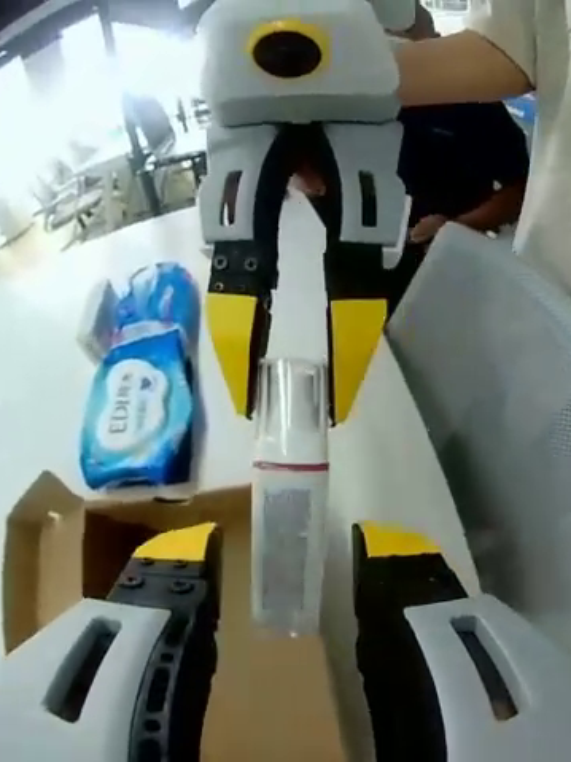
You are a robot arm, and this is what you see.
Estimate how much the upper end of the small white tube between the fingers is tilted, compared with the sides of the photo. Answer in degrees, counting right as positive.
0

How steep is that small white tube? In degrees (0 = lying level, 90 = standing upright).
26 degrees

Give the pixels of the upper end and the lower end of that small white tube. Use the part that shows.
289,360 and 290,633

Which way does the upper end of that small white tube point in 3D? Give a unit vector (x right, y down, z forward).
[0.00, -0.99, 0.17]

